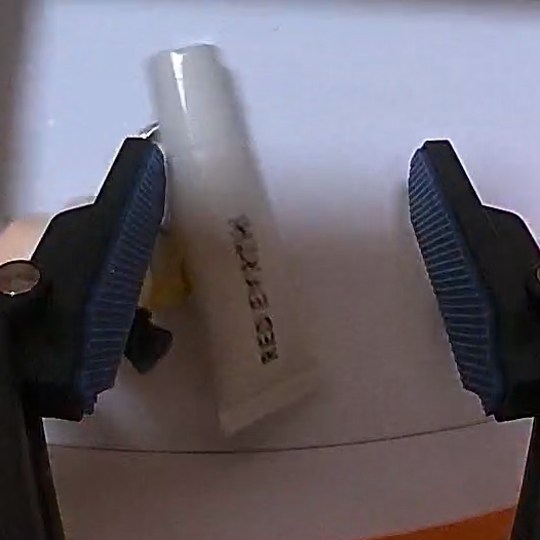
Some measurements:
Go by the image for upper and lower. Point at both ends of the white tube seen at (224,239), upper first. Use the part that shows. (179,47) and (276,426)
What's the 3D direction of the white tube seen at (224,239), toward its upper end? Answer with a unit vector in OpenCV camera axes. x=-0.24, y=-0.96, z=-0.16
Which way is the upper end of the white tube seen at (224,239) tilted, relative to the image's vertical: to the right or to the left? left
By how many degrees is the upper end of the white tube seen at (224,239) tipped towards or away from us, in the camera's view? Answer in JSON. {"direction": "towards", "degrees": 6}
